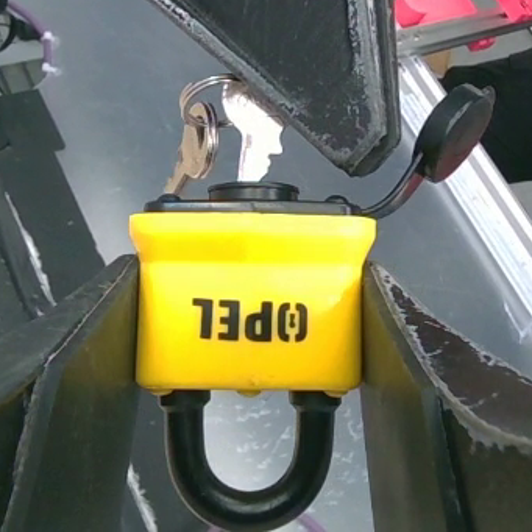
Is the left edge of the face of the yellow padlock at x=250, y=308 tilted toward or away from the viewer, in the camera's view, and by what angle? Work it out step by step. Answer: Normal (right, down, forward): x=-0.01, y=-0.02, z=-1.00
Result: away by 2°
